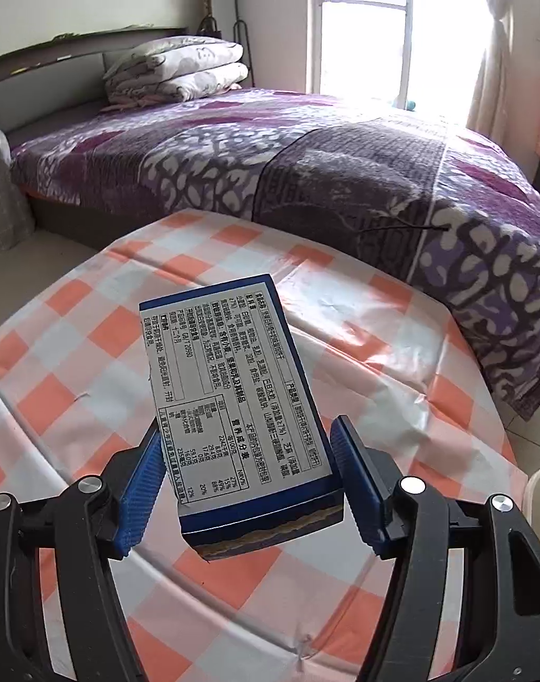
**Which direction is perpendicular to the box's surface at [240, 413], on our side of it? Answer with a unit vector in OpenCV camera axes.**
x=0.09, y=-0.48, z=-0.87

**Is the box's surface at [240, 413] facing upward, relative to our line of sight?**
yep

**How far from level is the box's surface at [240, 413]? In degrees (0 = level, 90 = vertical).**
12°

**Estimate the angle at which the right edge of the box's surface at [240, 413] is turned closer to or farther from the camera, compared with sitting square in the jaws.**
farther by 3°

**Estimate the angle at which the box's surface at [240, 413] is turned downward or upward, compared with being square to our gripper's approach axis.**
up by 43°

